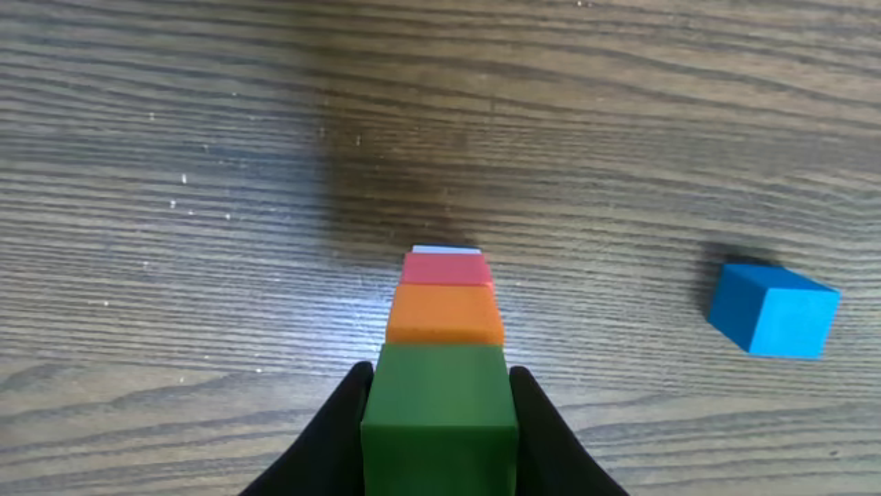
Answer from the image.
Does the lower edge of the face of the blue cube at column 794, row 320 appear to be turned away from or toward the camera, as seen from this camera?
Away
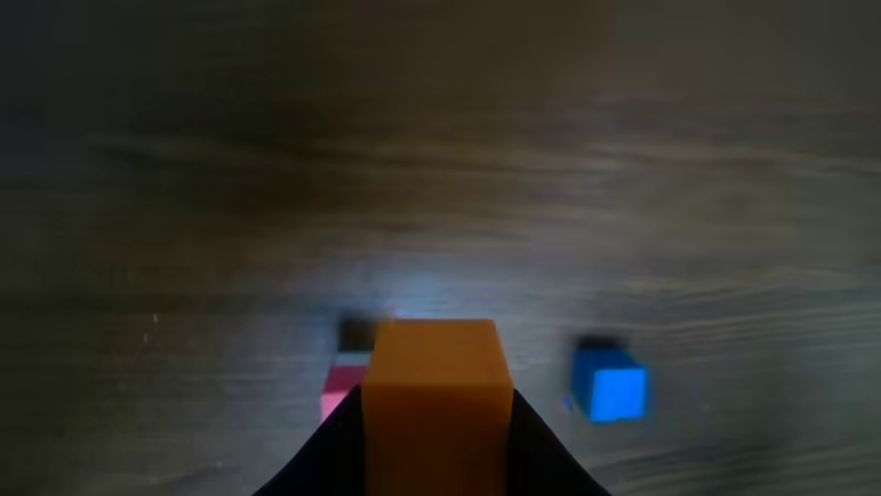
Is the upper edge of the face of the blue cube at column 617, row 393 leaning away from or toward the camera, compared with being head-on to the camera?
Toward
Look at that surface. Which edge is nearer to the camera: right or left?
Left
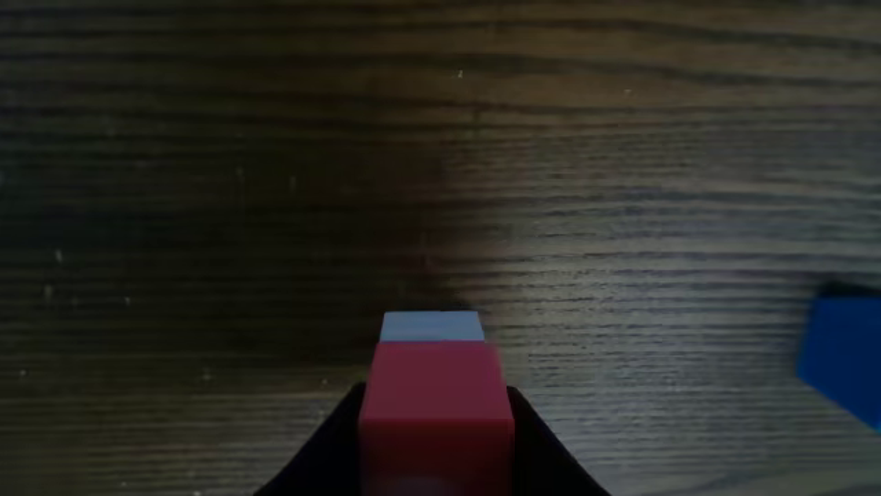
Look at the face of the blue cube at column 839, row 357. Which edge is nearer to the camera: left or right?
Right
